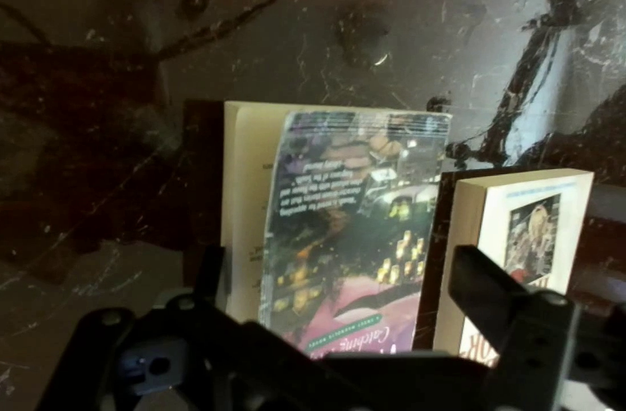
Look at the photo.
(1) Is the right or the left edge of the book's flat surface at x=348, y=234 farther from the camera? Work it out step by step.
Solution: Normal (right, down, forward): (0.62, 0.22, -0.75)
Result: right
